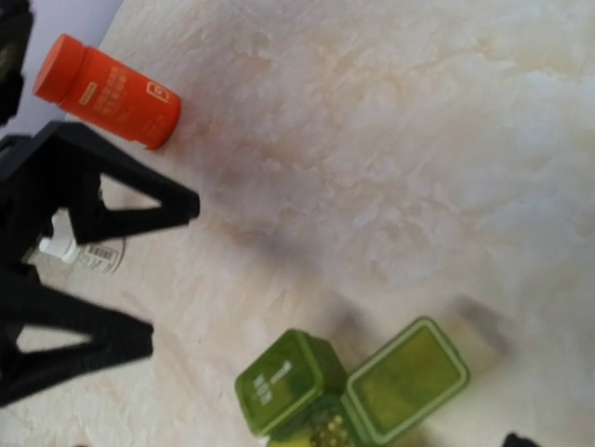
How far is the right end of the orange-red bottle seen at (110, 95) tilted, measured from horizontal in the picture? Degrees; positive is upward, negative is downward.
-29
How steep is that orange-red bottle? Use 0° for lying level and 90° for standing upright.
88 degrees.
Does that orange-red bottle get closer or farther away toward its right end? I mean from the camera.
Farther away.
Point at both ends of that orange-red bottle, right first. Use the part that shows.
(173, 130) and (45, 59)
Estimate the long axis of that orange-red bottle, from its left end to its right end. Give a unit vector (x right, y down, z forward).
[0.67, 0.34, 0.66]
